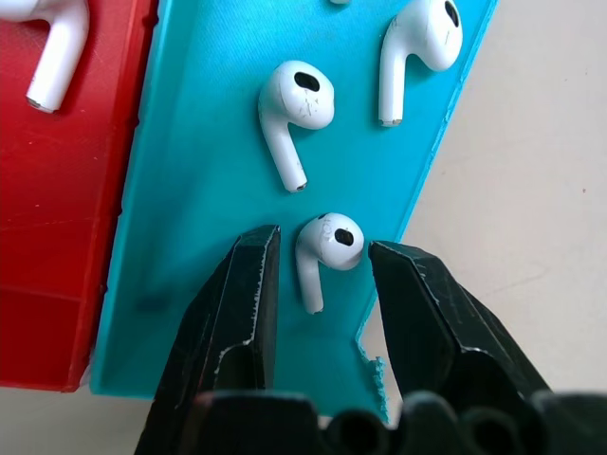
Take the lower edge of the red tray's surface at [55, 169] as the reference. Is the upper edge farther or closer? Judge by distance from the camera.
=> closer
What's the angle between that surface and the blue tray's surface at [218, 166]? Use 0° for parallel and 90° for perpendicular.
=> 5°
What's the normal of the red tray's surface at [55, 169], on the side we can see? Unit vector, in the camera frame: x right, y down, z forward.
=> (0.15, 0.31, -0.94)
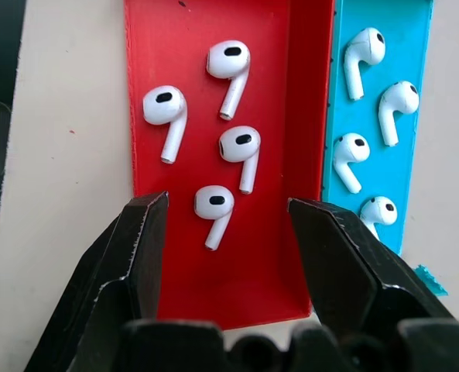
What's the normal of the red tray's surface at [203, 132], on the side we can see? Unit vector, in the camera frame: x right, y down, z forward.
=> (0.26, 0.18, -0.95)
